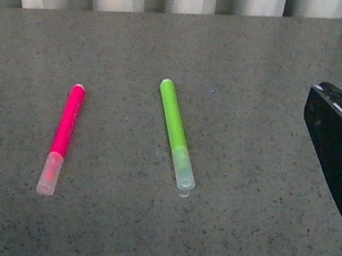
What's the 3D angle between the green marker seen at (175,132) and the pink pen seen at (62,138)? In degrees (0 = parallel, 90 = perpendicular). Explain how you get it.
Ends: upper (165,79); lower (187,189)
Axis, lower to upper (right, down, forward): [-0.12, -0.71, 0.69]
Other ends: upper (80,85); lower (43,194)
Other axis, lower to upper: [0.08, -0.72, 0.69]
Result: 11 degrees

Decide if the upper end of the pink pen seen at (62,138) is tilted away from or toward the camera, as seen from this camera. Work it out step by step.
Ends: upper (80,85); lower (43,194)
Axis, lower to upper (right, down, forward): [0.08, -0.72, 0.69]
Result: Away from the camera

